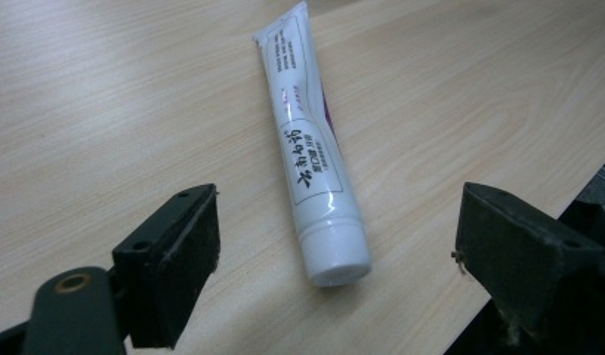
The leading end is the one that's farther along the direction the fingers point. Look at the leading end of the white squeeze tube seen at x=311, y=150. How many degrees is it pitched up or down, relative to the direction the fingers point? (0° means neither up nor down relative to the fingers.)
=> Up by 37 degrees
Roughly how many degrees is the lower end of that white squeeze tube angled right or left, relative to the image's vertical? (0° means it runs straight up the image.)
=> Right by 13 degrees
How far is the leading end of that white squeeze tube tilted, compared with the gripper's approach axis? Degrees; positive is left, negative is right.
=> 13
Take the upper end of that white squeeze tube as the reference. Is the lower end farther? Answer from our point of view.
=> No
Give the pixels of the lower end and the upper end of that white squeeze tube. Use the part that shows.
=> x=342, y=284 and x=278, y=7
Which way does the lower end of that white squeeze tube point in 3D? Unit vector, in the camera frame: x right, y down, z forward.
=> x=0.16, y=0.80, z=-0.58
